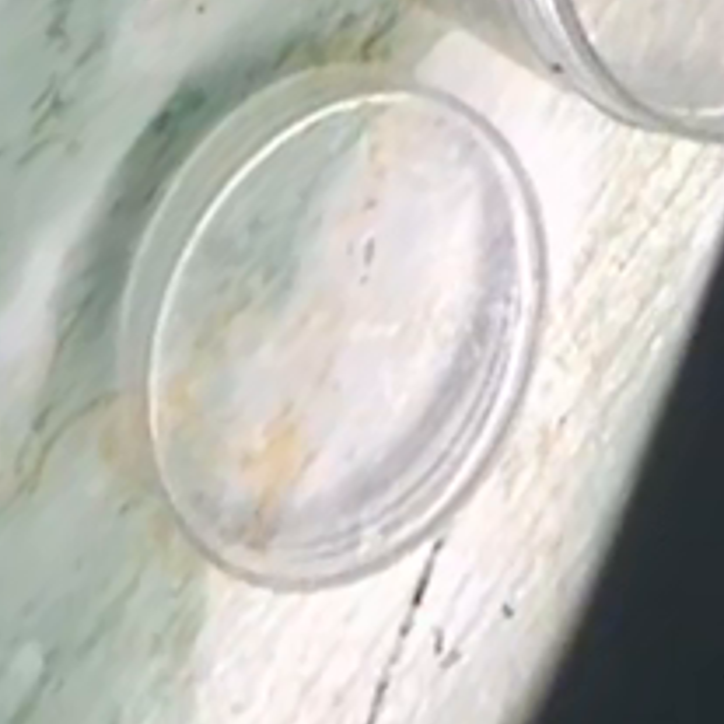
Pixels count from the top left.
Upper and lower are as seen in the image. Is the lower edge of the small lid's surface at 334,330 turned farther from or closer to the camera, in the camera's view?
farther from the camera
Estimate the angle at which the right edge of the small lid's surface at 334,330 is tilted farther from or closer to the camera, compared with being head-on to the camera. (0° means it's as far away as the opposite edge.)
18 degrees farther from the camera
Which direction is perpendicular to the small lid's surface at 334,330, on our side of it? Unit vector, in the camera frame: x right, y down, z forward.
x=0.31, y=0.25, z=-0.92
